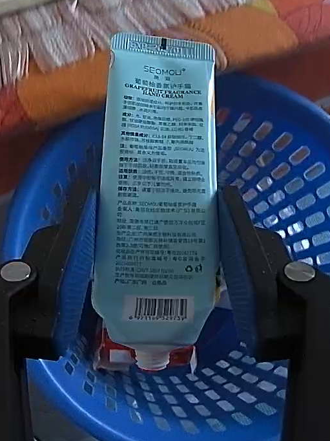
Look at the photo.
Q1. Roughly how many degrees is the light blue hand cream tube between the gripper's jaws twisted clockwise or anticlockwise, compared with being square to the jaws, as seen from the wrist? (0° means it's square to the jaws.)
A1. clockwise by 3 degrees

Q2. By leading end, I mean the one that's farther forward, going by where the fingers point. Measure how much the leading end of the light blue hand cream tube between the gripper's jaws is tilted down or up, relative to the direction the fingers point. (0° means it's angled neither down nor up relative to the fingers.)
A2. up by 48 degrees

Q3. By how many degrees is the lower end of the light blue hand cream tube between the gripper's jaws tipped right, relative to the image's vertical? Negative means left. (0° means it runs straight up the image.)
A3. -2

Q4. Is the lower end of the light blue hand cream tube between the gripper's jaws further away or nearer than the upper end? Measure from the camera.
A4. nearer

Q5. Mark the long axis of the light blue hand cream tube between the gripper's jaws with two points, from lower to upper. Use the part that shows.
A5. column 151, row 370 and column 162, row 35

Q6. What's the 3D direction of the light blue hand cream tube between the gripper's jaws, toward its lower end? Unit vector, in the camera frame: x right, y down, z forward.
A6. (-0.03, 0.99, -0.15)

